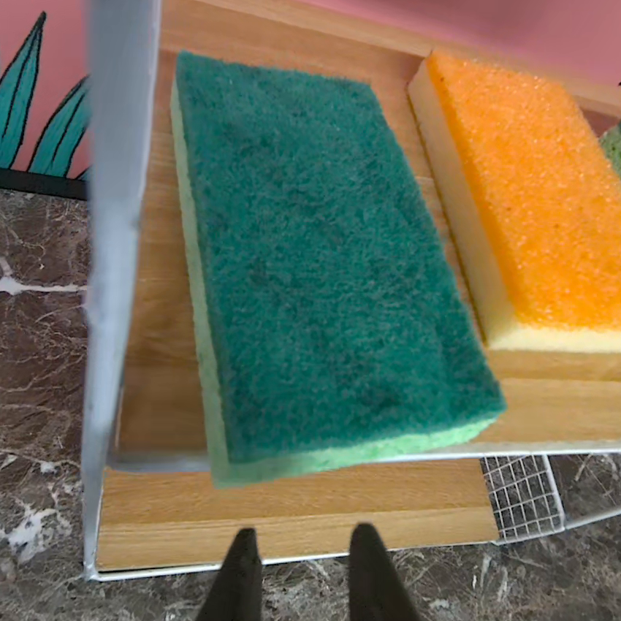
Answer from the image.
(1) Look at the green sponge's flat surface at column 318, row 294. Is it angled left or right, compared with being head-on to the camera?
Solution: right
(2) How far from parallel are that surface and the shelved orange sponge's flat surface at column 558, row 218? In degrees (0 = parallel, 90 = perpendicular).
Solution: 0°
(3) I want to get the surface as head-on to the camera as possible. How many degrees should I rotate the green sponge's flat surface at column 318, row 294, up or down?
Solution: turn it down by 31°
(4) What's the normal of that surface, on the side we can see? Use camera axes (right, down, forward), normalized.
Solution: x=0.29, y=-0.47, z=-0.83
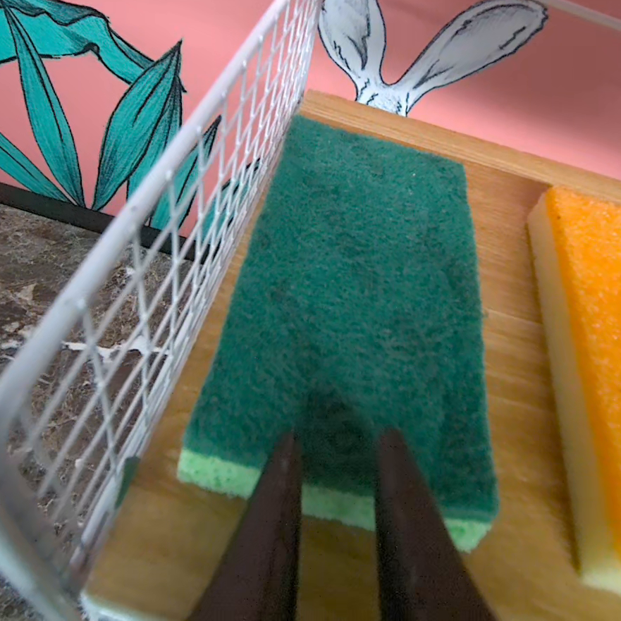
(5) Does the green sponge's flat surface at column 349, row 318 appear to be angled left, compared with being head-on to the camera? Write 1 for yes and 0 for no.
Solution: 0
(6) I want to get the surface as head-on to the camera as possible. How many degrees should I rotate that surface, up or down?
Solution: turn it down by 32°
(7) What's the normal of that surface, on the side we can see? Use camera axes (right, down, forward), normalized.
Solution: x=0.14, y=-0.53, z=-0.84
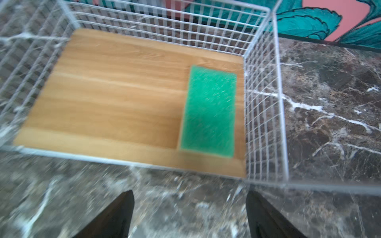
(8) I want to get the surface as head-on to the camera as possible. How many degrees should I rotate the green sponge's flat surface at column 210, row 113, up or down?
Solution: turn it down by 24°
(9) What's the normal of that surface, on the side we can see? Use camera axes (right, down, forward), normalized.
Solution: x=0.09, y=-0.36, z=-0.93
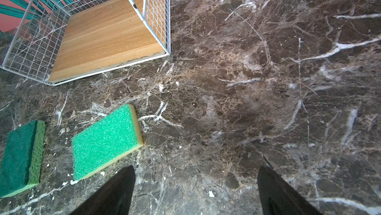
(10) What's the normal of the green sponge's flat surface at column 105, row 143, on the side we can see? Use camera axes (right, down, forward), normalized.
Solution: x=-0.29, y=-0.24, z=-0.92
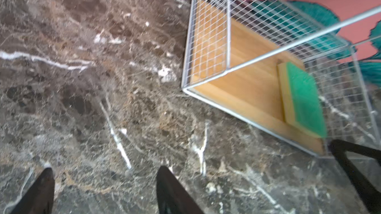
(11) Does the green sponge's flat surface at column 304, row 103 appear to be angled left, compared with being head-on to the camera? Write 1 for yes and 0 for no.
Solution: 0
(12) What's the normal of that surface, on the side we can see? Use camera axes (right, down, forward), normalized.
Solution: x=0.64, y=-0.22, z=-0.74
